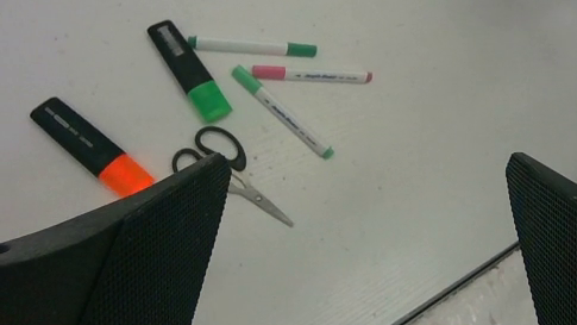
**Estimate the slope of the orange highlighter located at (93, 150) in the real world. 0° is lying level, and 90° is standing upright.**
1°.

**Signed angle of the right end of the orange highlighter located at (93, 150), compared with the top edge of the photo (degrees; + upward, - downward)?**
-40

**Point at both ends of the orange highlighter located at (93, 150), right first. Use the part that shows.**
(143, 192) and (39, 105)

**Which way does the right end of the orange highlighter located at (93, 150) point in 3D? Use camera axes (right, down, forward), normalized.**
(0.76, 0.65, -0.05)

